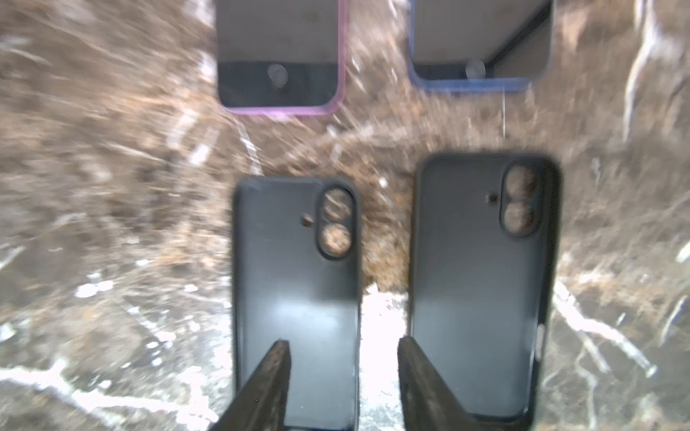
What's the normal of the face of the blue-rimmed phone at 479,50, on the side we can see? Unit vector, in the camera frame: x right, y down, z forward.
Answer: (-0.07, 0.11, -0.99)
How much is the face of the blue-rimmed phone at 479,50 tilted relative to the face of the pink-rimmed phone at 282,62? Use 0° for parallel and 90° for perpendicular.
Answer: 3°.
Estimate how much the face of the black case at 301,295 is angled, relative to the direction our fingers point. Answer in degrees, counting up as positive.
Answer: 23
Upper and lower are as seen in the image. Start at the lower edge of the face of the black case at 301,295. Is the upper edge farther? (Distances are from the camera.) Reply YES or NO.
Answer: NO
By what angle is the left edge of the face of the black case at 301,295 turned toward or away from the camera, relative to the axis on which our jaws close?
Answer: 3° away from the camera.
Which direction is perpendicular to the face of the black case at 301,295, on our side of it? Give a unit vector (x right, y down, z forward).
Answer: (-0.05, 0.08, -1.00)
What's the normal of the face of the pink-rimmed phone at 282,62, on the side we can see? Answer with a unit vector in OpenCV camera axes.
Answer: (-0.06, 0.07, -1.00)
